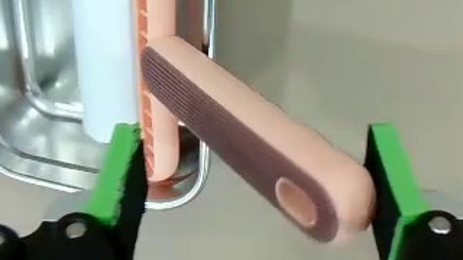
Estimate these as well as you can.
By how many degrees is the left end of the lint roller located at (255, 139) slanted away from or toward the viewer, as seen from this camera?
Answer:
Away from the viewer by 45°.
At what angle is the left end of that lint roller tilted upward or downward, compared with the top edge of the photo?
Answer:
Upward by 40°.
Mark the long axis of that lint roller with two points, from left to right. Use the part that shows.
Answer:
(146, 46) and (366, 228)
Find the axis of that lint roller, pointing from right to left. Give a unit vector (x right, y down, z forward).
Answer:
x=-0.55, y=-0.48, z=0.69
